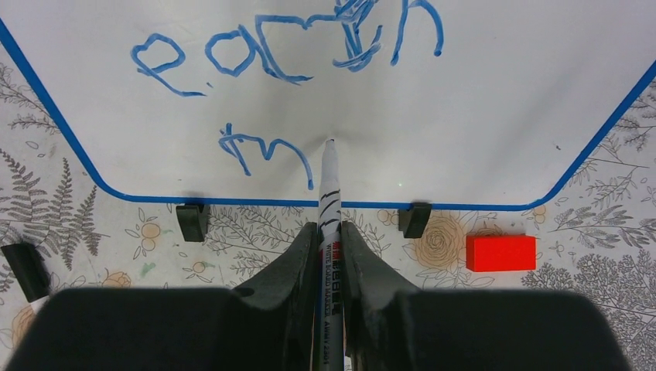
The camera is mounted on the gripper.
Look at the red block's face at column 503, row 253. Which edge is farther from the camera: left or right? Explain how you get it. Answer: Normal (right, down, forward): x=0.08, y=-0.05, z=-1.00
Result: The right edge
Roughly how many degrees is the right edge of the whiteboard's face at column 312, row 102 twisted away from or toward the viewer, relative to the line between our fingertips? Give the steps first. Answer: Normal (right, down, forward): x=0.04, y=0.73, z=-0.68
Line between the fingertips: x=1.00, y=-0.01, z=-0.02
Result: 3 deg away from the viewer
